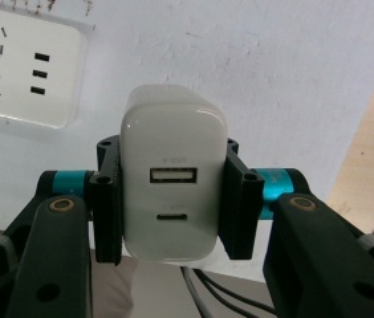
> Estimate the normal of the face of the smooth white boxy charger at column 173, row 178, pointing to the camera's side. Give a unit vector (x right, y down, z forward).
(0.17, 0.29, -0.94)
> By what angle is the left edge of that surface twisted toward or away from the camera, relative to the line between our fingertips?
0 degrees
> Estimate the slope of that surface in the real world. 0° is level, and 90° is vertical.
2 degrees
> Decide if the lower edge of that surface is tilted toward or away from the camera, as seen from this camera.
away
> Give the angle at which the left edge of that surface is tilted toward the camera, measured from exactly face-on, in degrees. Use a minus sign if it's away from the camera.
8
